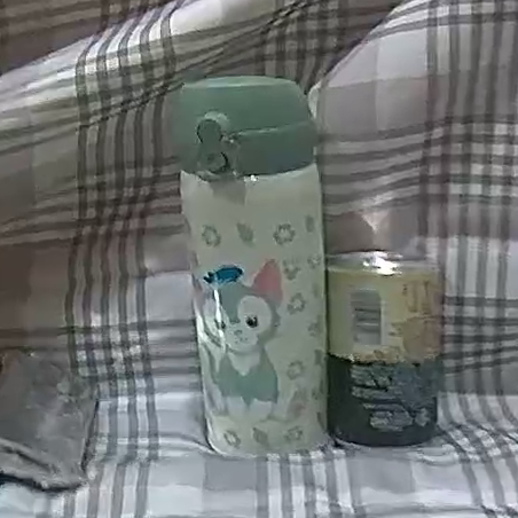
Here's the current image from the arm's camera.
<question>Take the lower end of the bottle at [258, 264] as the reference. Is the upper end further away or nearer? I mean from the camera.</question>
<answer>Nearer</answer>
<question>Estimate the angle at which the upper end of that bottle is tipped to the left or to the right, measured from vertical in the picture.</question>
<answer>3° to the left</answer>
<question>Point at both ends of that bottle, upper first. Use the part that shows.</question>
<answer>[246, 75] and [267, 455]</answer>
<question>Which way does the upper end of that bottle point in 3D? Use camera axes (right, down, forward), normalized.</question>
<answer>x=-0.04, y=-0.95, z=-0.31</answer>
